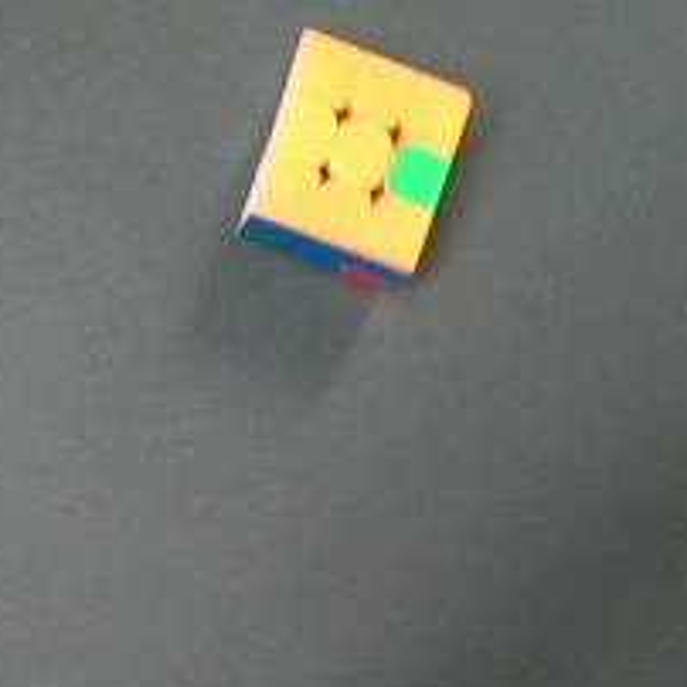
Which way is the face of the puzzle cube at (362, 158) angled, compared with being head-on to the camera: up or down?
up
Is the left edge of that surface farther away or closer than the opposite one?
closer
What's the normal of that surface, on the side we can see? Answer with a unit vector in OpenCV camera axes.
[0.14, -0.08, -0.99]
